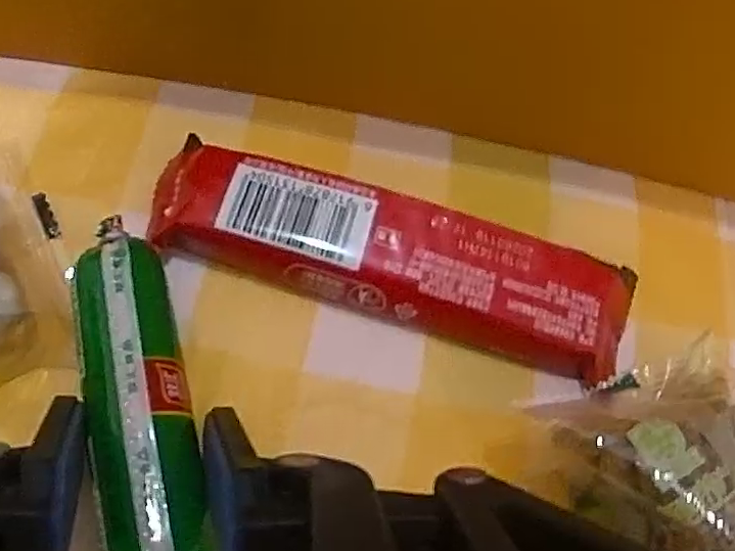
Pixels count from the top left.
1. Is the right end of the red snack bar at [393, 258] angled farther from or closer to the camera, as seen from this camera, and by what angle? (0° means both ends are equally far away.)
Farther by 3°
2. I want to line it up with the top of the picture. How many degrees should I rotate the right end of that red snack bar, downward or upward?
Turn it up by 18°
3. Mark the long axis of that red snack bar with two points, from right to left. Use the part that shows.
[624, 335] and [157, 185]
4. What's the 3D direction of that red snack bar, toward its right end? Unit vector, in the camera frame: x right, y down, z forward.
x=0.95, y=0.30, z=0.02
